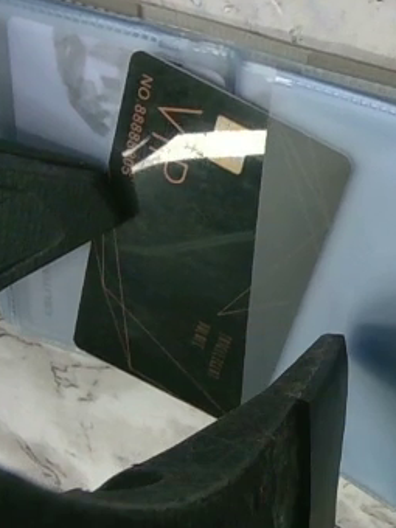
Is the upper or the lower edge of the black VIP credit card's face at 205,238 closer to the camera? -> upper
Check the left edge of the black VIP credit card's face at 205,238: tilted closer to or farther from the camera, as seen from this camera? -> farther
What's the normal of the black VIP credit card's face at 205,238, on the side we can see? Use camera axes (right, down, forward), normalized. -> [-0.60, 0.34, -0.73]
